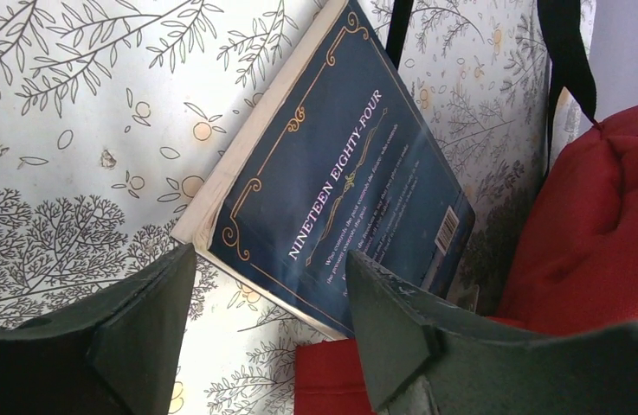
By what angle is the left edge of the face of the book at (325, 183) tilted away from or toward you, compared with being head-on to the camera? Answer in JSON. {"direction": "toward", "degrees": 47}
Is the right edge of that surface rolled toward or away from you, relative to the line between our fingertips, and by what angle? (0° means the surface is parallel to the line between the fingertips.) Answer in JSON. {"direction": "away", "degrees": 39}
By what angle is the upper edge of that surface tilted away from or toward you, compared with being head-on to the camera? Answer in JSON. {"direction": "toward", "degrees": 5}
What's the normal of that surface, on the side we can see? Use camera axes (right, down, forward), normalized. [0.72, 0.11, -0.69]
